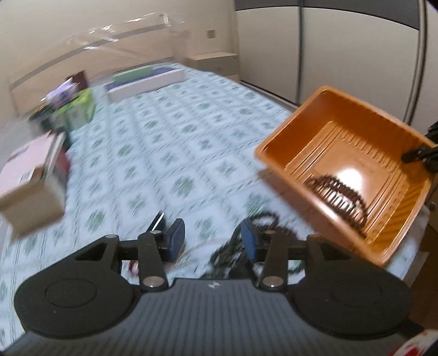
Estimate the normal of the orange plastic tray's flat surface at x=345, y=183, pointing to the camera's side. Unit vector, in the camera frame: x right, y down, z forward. (-0.40, -0.54, -0.75)
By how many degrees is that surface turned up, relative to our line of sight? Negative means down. 31
